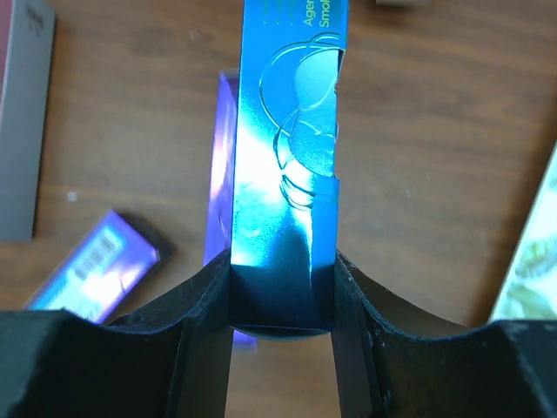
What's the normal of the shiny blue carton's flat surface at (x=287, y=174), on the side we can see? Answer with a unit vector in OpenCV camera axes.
x=-0.01, y=-0.07, z=-1.00
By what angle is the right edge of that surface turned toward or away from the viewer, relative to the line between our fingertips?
1° away from the viewer.
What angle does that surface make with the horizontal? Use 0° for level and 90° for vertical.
1°.
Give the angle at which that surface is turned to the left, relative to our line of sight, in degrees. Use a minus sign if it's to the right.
-1
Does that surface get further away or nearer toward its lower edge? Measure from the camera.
Nearer.
